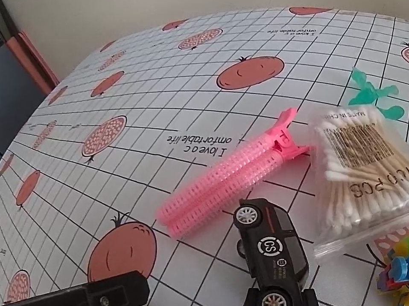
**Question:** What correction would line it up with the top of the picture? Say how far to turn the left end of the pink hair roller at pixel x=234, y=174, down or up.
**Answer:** turn it 37 degrees up

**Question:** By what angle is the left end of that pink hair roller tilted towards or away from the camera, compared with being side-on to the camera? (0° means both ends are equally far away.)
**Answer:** 4 degrees towards

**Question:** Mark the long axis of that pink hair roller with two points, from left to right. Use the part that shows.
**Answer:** x=164, y=229 and x=307, y=123

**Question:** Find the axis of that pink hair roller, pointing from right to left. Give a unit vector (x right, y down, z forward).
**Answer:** [-0.80, 0.59, -0.02]

